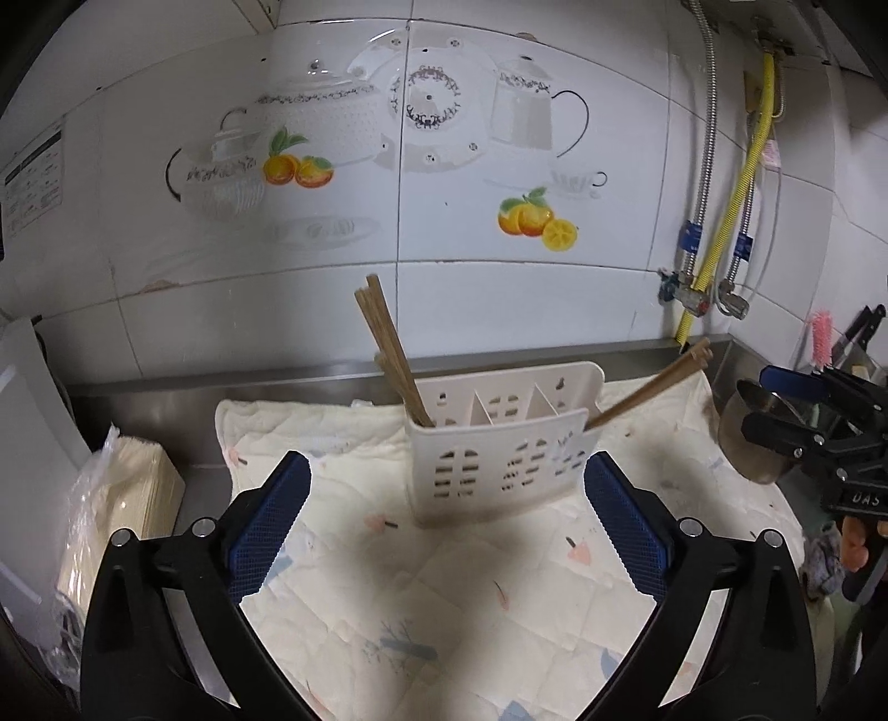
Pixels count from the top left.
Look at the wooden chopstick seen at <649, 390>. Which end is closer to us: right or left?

Right.

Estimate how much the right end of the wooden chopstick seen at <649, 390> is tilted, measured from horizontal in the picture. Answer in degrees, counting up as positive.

33

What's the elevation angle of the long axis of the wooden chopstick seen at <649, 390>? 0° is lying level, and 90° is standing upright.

60°.

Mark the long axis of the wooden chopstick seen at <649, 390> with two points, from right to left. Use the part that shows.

<712, 346> and <584, 430>

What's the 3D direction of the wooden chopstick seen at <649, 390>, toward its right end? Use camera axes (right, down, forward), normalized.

x=0.40, y=-0.52, z=-0.75

